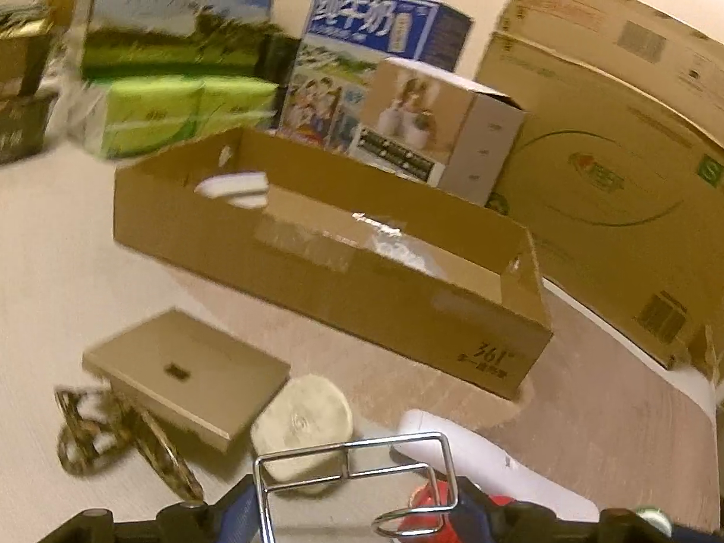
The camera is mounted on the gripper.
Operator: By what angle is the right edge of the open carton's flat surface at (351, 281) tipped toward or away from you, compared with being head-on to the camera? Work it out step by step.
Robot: Normal (right, down, forward): [-0.23, 0.44, -0.87]
Result: toward me by 16°
